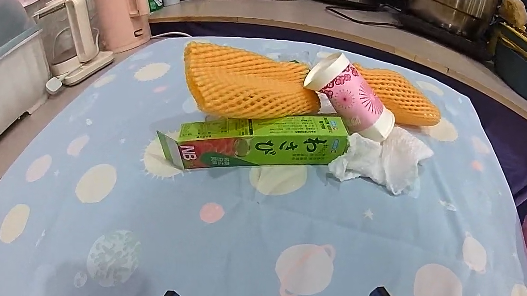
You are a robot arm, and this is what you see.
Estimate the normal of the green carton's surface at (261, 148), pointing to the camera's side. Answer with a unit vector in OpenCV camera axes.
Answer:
(0.07, 0.71, -0.70)
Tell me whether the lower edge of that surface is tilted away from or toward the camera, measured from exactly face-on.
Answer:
Away from the camera.
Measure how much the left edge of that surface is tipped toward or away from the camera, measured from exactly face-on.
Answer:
5° toward the camera.
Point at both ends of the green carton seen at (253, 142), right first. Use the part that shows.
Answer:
(347, 138) and (159, 152)
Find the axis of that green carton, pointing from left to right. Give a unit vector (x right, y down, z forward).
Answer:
(1.00, -0.07, 0.05)
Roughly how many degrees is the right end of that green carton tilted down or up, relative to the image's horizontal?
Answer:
4° up.
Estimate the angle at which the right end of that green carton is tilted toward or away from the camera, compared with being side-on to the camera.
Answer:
1° away from the camera.
